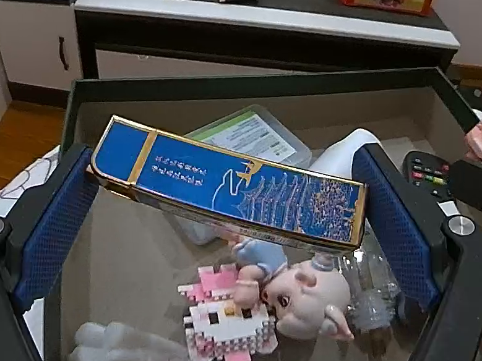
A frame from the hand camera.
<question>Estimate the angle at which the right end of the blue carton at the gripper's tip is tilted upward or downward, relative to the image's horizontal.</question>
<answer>downward by 17 degrees</answer>
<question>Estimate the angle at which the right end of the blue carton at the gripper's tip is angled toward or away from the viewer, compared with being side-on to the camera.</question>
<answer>away from the viewer by 3 degrees</answer>
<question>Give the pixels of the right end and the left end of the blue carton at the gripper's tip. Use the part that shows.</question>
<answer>(365, 226) and (97, 142)</answer>
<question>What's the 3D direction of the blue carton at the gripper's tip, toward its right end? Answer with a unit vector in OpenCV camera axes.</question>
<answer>[0.95, 0.31, 0.07]</answer>
